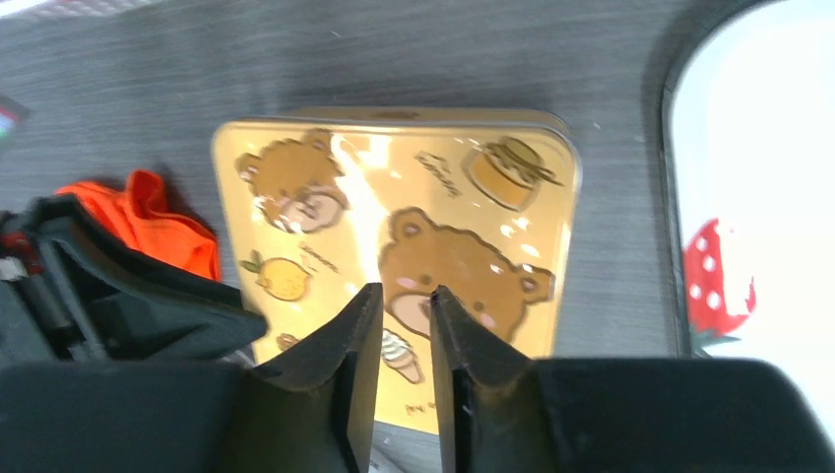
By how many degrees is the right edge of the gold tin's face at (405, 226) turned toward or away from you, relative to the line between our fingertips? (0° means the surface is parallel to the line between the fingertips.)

toward by 21°

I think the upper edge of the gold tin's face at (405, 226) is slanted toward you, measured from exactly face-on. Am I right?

yes

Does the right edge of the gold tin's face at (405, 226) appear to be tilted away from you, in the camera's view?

no

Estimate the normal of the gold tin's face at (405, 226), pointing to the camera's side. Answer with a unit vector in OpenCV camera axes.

(-0.34, 0.38, -0.86)

